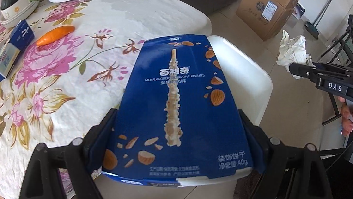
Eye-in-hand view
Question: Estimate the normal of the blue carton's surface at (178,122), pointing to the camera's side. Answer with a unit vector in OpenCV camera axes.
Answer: (-0.10, -0.66, -0.75)

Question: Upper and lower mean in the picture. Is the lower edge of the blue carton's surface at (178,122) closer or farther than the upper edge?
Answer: Closer.

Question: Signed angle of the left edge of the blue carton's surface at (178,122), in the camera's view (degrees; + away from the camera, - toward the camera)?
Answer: 6

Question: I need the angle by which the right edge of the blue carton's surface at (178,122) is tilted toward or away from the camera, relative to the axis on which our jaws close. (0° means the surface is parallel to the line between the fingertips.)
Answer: Toward the camera by 7 deg.

